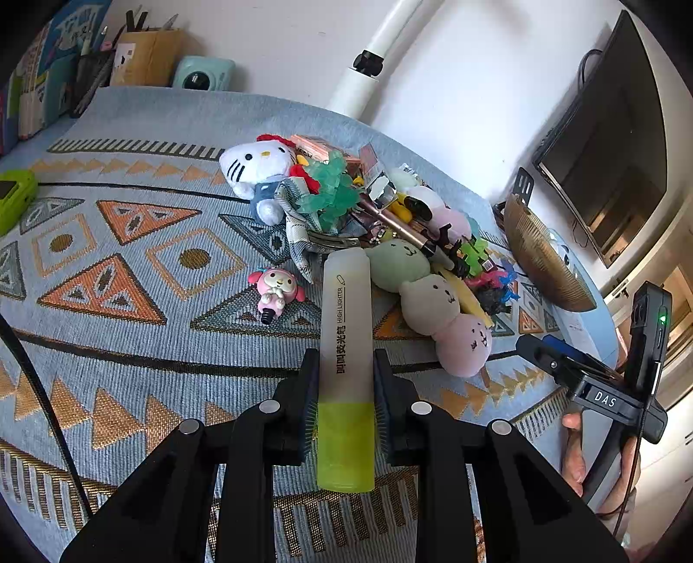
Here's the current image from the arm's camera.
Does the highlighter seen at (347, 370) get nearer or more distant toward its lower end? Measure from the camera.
Nearer.

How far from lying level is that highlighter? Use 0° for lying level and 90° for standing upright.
11°.

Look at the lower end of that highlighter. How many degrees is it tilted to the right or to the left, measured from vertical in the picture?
To the left by 1°.

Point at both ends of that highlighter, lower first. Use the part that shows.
(344, 493) and (349, 246)

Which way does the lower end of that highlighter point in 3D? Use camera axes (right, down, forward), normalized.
x=-0.02, y=0.86, z=-0.51

